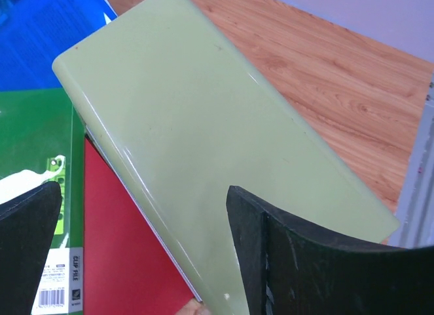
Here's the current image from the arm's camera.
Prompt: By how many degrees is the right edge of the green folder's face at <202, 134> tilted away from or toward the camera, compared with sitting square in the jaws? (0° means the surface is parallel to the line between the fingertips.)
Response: 7° toward the camera

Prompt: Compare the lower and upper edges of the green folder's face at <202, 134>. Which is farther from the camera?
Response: the upper edge

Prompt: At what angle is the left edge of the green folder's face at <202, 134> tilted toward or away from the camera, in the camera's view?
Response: 2° toward the camera

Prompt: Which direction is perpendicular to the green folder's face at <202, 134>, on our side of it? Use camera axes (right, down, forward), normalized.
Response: [0.08, -0.22, -0.97]

